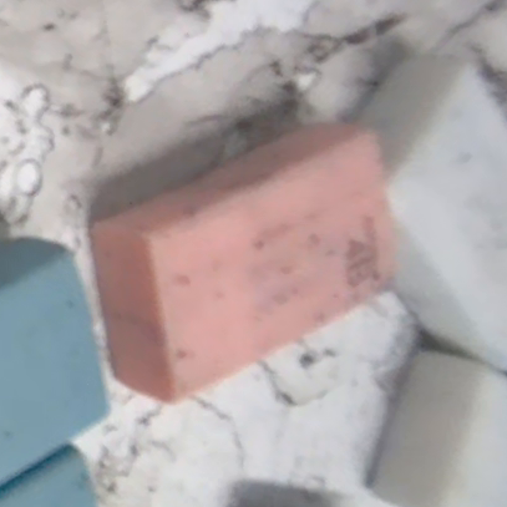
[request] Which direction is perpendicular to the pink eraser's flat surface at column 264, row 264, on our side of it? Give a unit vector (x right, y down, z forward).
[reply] [0.80, 0.17, -0.57]
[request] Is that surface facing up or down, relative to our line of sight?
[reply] down
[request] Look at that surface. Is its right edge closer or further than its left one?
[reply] further
